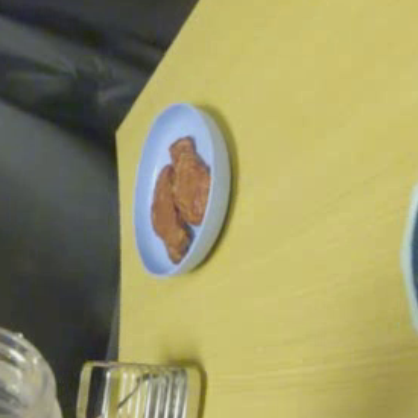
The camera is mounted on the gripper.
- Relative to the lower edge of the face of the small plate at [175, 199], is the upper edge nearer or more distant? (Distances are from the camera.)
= more distant
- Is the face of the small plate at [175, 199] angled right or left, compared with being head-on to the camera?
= left
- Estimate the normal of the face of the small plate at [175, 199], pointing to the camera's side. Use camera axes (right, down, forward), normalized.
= x=-0.84, y=-0.22, z=-0.50
